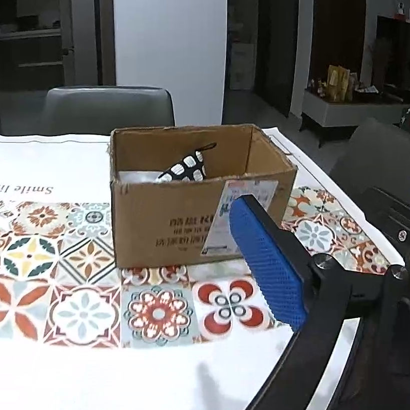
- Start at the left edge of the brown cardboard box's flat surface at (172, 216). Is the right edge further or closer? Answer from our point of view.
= Further.
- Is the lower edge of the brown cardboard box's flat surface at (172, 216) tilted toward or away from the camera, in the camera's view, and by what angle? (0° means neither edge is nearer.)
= Away by 42 degrees.
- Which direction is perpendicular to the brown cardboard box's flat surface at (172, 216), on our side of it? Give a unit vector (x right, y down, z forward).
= x=0.25, y=0.62, z=-0.74
